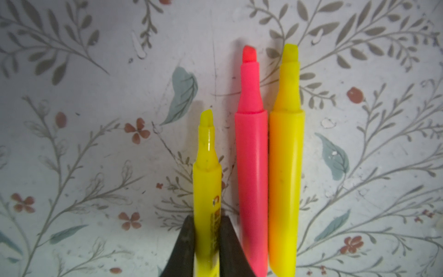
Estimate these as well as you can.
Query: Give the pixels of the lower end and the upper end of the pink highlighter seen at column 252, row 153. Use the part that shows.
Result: column 256, row 276 and column 247, row 46
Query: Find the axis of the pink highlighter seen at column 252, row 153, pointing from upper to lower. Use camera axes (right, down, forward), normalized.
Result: (0.09, 0.95, 0.28)
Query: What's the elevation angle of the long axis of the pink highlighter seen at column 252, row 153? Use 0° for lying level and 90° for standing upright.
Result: 1°.
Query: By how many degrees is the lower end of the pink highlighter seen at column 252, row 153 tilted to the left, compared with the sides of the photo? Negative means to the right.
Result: -2
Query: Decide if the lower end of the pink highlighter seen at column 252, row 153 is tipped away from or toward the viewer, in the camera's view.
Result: Away from the viewer.
